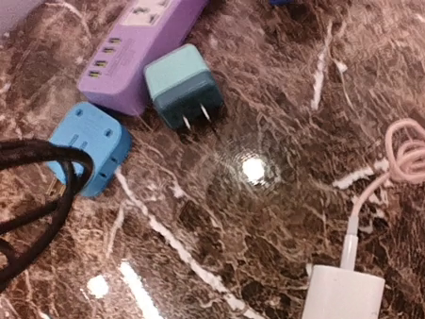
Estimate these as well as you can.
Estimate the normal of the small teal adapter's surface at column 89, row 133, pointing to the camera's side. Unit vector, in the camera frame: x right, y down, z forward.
x=-0.27, y=-0.38, z=-0.88
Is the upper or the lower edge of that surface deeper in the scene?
Upper.
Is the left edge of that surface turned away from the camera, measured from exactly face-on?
Yes.
